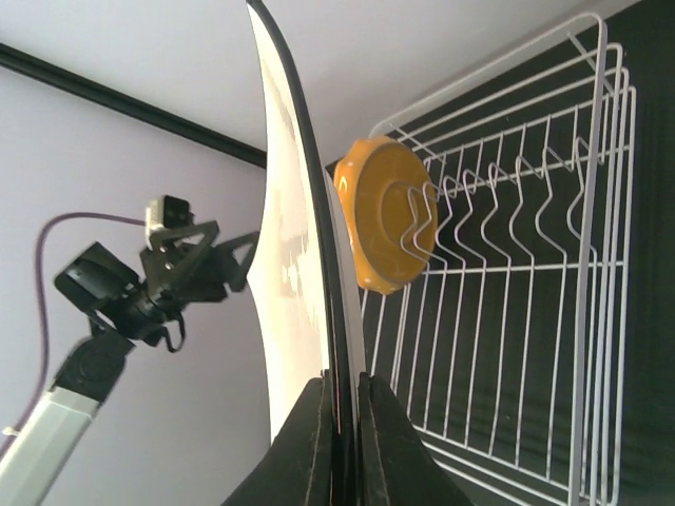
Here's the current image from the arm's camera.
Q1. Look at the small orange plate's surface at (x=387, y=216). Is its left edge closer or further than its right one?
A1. closer

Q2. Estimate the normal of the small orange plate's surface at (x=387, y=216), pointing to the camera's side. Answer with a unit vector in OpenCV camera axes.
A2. x=0.67, y=0.01, z=-0.74

